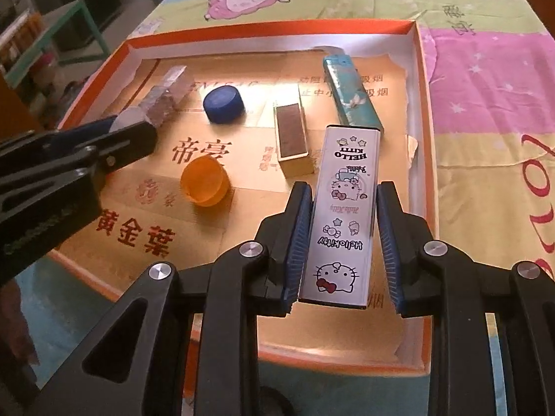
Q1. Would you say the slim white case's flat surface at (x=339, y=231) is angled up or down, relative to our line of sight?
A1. Up

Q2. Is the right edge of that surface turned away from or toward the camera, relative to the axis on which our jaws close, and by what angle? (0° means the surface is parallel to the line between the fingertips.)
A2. 2° toward

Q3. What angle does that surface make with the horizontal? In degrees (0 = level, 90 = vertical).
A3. 6°

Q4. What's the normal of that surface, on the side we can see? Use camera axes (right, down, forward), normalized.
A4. (-0.23, -0.32, -0.92)

